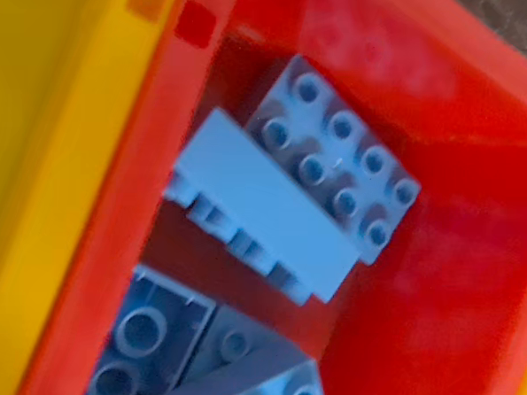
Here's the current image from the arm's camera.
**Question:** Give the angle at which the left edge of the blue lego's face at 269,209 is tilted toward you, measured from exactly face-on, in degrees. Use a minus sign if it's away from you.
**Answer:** 24

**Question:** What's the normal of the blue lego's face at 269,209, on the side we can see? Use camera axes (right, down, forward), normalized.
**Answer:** x=0.38, y=0.15, z=-0.91

